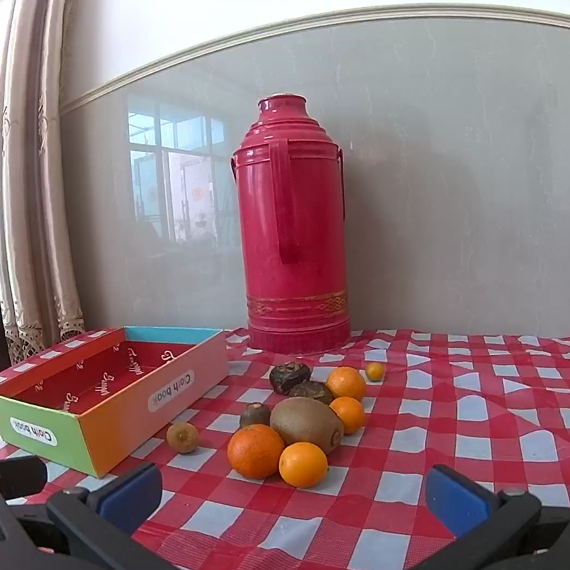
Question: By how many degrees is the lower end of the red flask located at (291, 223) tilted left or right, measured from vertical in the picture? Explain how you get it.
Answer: Ends: lower (296, 353); upper (285, 94)
Result: 3 degrees right.

